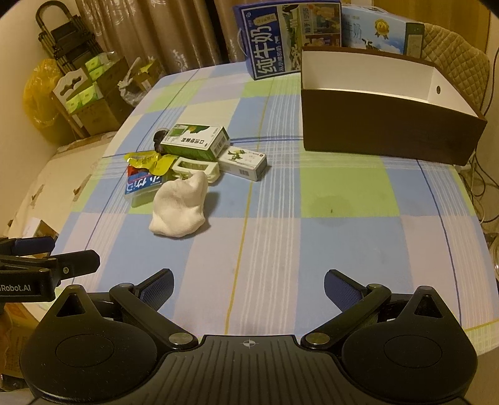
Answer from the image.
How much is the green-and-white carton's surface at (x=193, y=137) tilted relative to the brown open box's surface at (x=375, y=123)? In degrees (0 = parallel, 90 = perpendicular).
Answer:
84 deg
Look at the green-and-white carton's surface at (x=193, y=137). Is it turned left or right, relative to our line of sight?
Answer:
left
